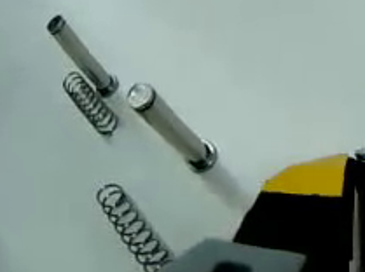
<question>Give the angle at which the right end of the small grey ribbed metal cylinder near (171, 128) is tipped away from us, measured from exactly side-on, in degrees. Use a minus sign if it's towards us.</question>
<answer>53</answer>
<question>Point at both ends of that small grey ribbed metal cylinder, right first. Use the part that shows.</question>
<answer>(213, 165) and (131, 87)</answer>
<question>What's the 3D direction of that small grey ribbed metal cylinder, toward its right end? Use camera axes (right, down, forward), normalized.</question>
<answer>(0.44, 0.40, 0.80)</answer>
